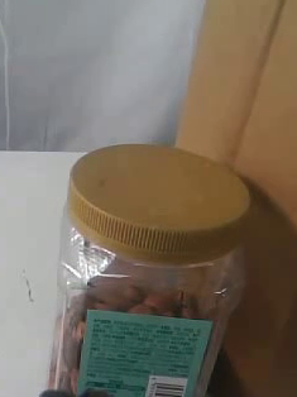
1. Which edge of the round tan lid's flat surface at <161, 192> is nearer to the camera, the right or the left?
left
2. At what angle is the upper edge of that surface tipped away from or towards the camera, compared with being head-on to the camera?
64 degrees away
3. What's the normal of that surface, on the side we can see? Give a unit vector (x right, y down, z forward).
(0.17, -0.88, -0.44)
